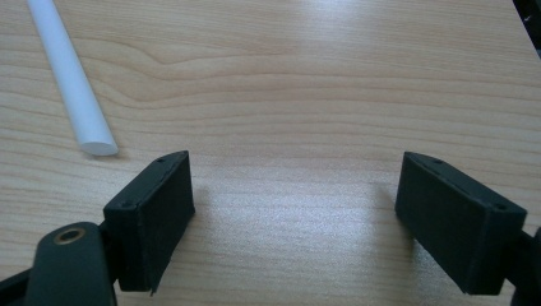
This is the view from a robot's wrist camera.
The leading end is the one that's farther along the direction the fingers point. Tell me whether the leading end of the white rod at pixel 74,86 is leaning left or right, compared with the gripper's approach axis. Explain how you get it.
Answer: Ends: upper 39,0; lower 103,158
Axis, lower to upper (right, down, forward): [-0.55, -0.73, 0.41]
Fingers: [-0.01, -0.30, 0.96]
Result: Left
